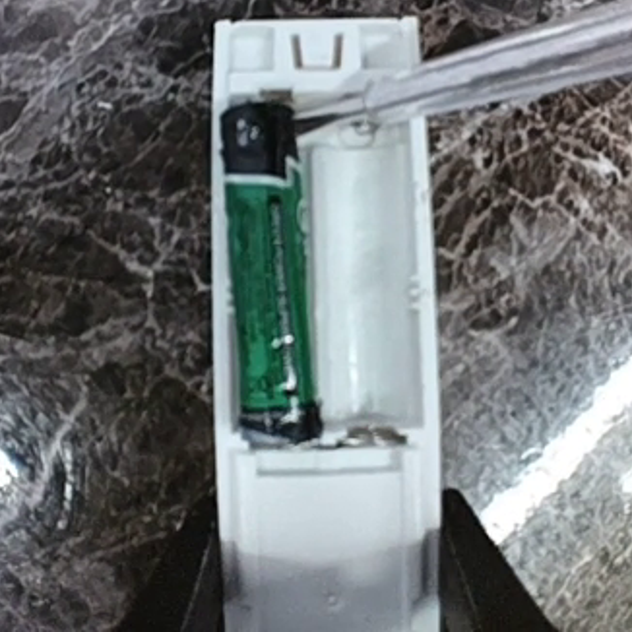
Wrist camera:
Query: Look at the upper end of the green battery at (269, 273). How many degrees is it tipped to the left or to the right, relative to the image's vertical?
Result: 4° to the left
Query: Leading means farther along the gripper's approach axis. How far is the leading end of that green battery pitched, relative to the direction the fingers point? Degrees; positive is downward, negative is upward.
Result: -49
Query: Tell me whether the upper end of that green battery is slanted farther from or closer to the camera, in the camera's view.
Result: Farther from the camera
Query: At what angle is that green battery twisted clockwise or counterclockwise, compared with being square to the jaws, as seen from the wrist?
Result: 5° counterclockwise
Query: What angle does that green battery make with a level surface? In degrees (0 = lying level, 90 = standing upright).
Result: 5°
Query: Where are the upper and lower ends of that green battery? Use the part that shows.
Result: (258, 102) and (282, 444)
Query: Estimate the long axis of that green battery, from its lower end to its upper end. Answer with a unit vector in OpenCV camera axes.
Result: (-0.08, -0.99, 0.09)
